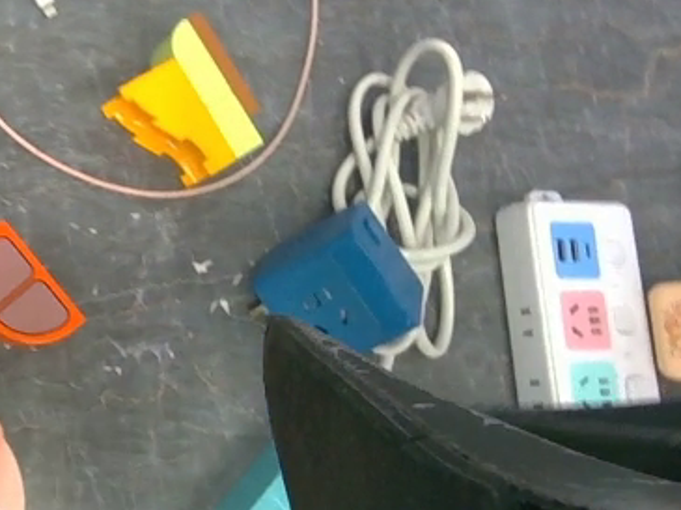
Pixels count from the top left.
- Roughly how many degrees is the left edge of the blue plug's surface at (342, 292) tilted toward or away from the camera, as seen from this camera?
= 11 degrees away
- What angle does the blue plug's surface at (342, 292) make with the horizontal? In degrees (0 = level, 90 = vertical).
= 53 degrees
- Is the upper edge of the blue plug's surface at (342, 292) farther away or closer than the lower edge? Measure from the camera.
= closer
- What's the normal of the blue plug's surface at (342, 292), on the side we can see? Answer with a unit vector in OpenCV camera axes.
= x=-0.18, y=0.30, z=-0.94
